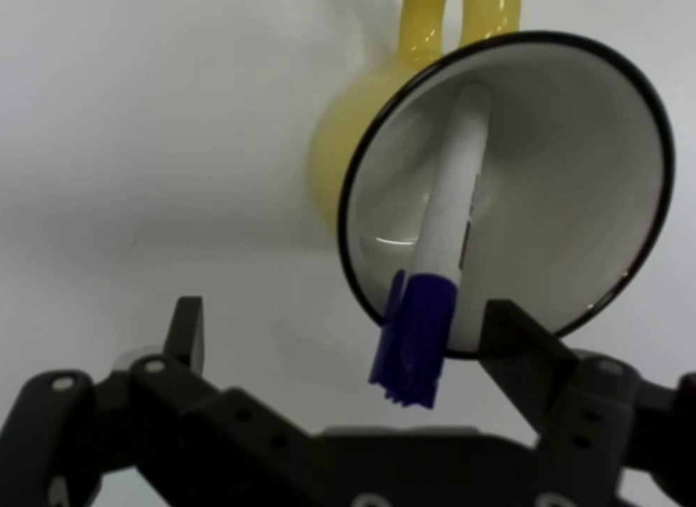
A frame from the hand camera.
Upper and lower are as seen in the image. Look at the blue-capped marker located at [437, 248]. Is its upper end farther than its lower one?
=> yes
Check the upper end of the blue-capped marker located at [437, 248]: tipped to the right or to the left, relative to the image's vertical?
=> right
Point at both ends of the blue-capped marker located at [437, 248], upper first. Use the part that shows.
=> [480, 84] and [396, 402]
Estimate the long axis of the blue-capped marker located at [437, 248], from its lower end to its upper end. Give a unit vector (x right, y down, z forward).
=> (0.28, -0.81, 0.52)
